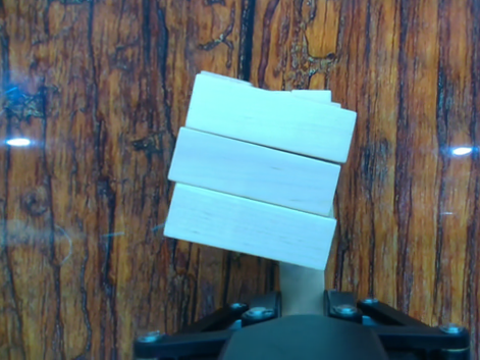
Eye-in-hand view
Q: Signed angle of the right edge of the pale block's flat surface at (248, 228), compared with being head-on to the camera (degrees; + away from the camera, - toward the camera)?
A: -4
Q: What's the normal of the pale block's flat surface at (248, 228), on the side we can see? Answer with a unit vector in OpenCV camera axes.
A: (-0.09, 0.05, -0.99)
